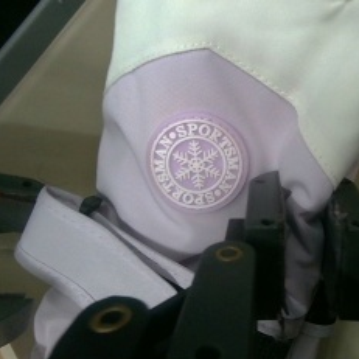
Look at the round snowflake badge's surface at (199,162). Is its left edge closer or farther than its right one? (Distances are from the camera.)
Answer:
Farther.
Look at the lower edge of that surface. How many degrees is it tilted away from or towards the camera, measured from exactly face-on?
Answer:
Towards the camera by 4°.
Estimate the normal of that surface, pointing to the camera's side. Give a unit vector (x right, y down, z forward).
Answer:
(-0.33, -0.02, -0.94)
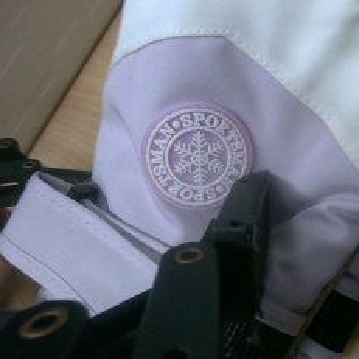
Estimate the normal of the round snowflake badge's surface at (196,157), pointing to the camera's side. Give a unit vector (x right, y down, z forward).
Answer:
(-0.40, 0.16, -0.90)
